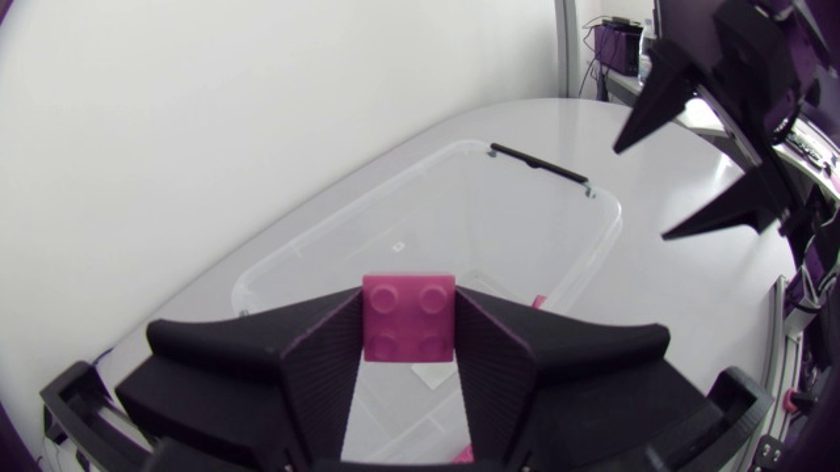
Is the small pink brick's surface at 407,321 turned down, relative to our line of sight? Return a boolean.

True

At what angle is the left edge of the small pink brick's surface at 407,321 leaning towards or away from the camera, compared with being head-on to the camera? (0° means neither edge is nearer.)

1 deg towards the camera.

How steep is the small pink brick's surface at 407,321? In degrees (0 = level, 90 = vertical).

51 deg.

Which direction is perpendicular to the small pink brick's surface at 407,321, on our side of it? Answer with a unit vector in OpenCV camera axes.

(0.06, 0.07, -1.00)

